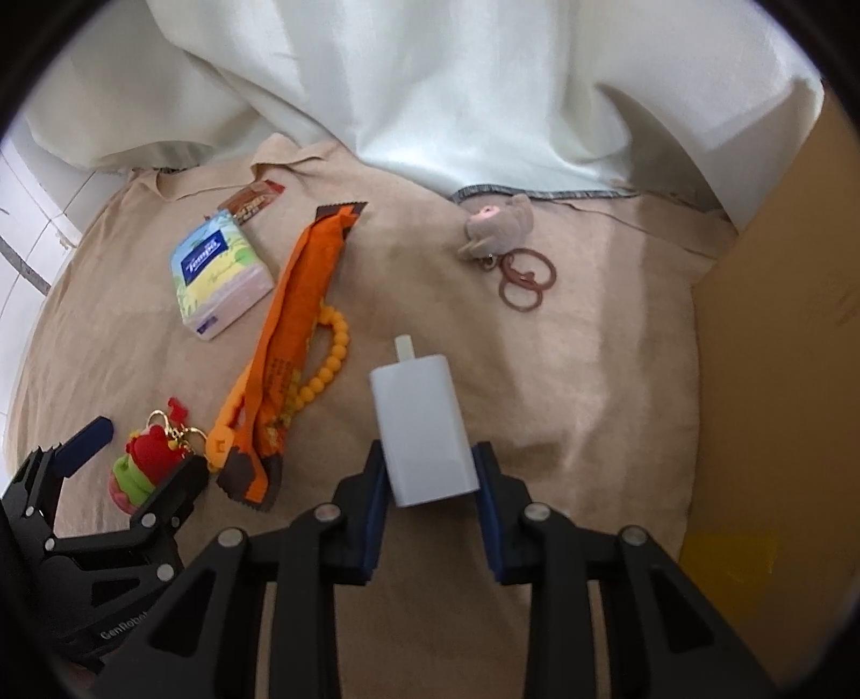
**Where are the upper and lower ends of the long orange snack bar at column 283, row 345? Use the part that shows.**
column 344, row 194 and column 244, row 504

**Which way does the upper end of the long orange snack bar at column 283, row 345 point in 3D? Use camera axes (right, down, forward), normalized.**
x=0.14, y=-0.90, z=0.41

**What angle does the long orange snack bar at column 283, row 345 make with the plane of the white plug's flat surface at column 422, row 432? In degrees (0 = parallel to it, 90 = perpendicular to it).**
2°

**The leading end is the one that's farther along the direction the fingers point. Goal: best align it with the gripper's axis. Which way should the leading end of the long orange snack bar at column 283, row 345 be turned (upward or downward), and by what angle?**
turn it downward by 53°

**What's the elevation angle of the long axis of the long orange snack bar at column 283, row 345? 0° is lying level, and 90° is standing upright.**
1°

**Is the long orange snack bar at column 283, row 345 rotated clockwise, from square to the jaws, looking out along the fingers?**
yes

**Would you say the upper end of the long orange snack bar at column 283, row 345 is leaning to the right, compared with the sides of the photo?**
yes

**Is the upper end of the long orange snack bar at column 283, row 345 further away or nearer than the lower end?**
further away

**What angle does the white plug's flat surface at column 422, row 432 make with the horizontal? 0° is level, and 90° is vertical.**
4°

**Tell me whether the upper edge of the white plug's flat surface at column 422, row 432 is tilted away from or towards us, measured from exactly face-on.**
away from us

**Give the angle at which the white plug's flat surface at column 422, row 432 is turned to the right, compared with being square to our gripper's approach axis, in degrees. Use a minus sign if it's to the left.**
-2

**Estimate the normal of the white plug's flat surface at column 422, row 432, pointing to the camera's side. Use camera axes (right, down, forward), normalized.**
x=-0.01, y=-0.44, z=-0.90

